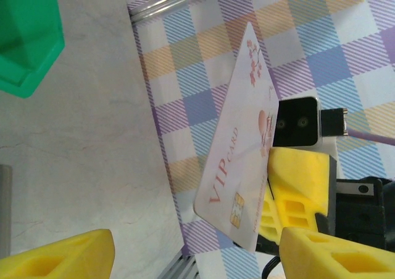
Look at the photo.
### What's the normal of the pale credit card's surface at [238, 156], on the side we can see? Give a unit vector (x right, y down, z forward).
[0.82, -0.05, -0.57]

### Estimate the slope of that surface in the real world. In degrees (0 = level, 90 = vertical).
26°

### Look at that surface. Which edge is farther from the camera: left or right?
the right edge

